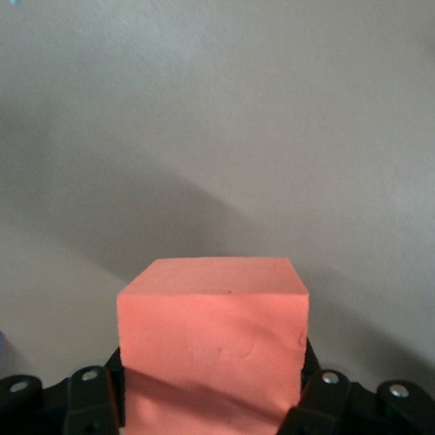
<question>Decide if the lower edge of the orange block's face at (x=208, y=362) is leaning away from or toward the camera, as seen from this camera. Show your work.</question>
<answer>Normal (right, down, forward): (-0.09, 0.13, -0.99)
Result: away</answer>
